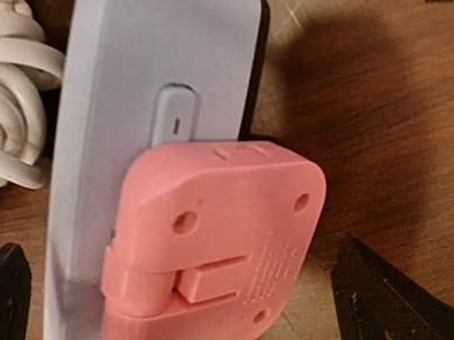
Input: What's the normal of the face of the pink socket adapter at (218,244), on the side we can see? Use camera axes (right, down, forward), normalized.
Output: (0.55, 0.36, -0.76)
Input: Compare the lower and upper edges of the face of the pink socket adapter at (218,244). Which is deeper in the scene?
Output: The lower edge.
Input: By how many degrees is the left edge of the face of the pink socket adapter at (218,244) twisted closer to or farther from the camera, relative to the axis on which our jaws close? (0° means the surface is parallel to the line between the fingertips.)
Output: Closer to the camera by 26°.
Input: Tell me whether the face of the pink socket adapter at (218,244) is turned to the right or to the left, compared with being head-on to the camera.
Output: To the right.
